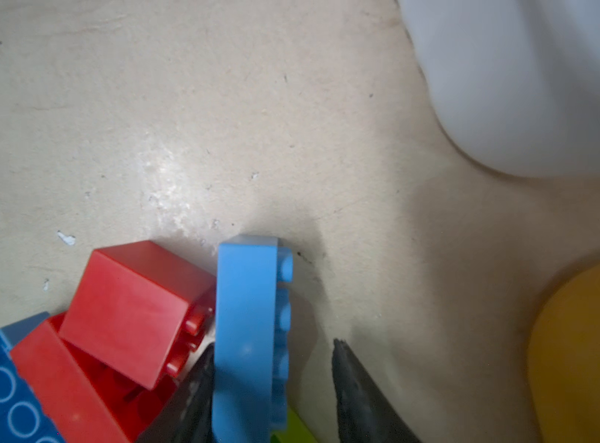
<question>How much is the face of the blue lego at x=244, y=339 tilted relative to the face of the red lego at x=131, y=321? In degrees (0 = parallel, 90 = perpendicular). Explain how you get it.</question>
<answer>Normal (right, down, forward): x=0.03, y=-0.01, z=-1.00
Other normal: x=0.02, y=0.01, z=-1.00
Result: 1°</answer>
